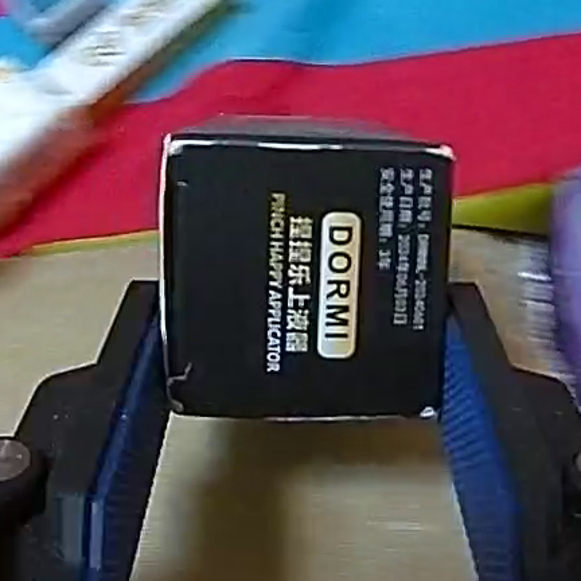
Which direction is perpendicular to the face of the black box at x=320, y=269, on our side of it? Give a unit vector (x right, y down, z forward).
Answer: (-0.04, 0.16, -0.99)
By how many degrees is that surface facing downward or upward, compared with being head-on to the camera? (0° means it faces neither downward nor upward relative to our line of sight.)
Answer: down by 8°
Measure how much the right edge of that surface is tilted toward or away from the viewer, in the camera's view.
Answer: 0°
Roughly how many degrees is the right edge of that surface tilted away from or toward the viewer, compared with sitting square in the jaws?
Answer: toward by 2°
